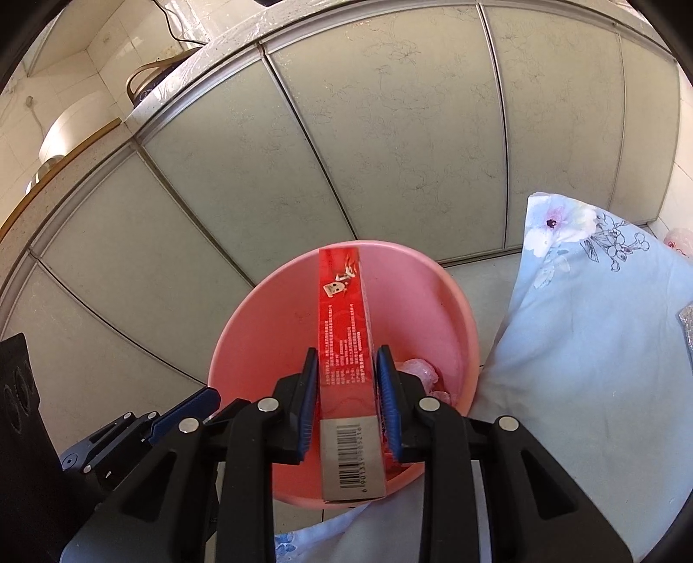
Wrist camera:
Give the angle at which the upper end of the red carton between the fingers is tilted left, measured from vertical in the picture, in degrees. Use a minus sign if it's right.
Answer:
3
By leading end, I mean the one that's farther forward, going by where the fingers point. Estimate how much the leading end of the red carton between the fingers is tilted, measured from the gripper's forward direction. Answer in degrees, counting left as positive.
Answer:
3
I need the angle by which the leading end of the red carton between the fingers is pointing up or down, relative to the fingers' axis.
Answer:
36° up
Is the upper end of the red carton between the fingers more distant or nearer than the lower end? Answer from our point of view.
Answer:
more distant
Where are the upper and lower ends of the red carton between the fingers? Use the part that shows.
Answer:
(341, 247) and (353, 500)
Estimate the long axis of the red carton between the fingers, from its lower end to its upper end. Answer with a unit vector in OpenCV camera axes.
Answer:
(-0.04, -0.77, 0.64)
